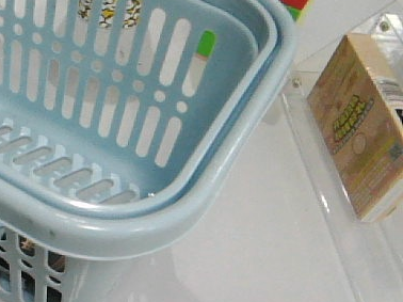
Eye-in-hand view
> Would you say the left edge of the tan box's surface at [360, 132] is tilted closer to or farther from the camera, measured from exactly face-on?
farther
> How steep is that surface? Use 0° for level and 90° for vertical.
89 deg
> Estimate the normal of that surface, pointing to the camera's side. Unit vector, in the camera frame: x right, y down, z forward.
x=-0.94, y=-0.07, z=-0.34
